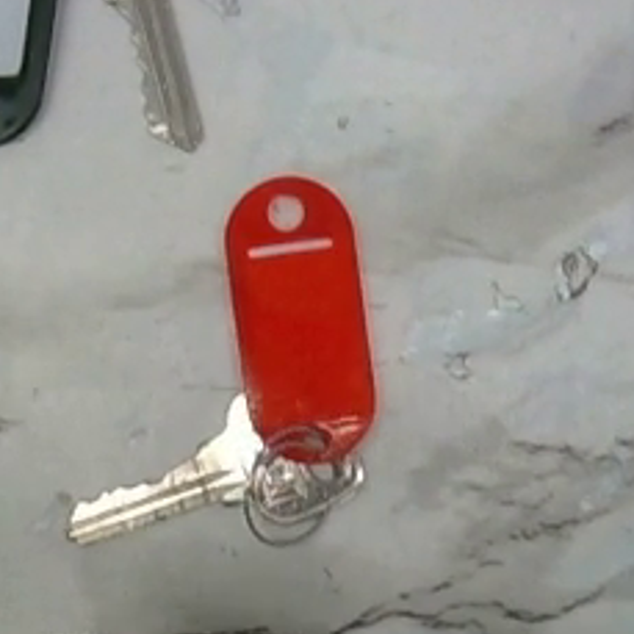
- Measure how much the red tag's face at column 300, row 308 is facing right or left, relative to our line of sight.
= 1 deg left
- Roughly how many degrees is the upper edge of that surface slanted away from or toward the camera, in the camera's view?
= 7 deg away
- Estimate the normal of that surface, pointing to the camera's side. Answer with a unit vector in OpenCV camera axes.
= x=0.00, y=-0.12, z=-0.99
